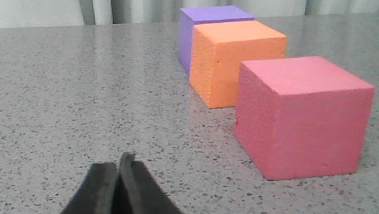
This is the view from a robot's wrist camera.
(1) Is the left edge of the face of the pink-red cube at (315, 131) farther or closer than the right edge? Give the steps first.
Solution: Normal (right, down, forward): [0.26, 0.42, -0.87]
Result: closer
